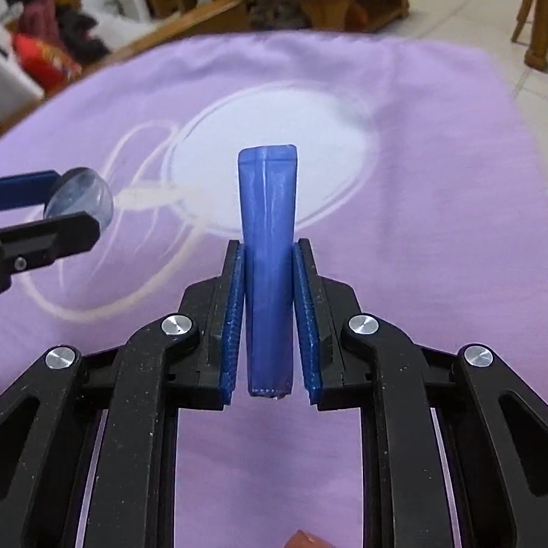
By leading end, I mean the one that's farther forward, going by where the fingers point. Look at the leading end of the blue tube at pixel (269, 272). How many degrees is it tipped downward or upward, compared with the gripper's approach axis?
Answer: Up by 43°
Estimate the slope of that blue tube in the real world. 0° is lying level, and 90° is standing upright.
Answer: 14°
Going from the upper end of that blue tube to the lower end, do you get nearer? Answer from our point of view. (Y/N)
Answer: Y
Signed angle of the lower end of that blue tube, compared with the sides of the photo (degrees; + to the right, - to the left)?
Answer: -1
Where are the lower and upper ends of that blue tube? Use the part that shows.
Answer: (268, 397) and (270, 145)
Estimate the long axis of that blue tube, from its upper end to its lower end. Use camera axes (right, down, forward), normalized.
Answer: [0.00, 0.96, -0.27]
